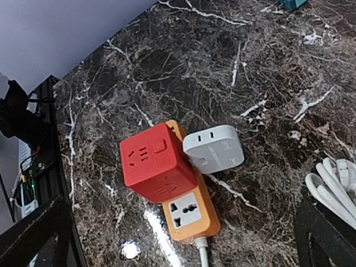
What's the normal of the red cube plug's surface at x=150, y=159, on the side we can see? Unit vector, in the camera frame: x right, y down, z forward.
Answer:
(-0.39, -0.50, -0.78)
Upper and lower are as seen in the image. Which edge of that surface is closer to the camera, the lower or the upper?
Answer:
The lower edge
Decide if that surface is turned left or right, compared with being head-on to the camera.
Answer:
Left
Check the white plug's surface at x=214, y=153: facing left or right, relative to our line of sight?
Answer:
Right
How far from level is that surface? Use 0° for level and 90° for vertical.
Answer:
87 degrees
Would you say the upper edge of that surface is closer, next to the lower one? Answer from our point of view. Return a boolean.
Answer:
True
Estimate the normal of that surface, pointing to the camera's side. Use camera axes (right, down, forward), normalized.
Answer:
(0.07, 0.80, -0.59)
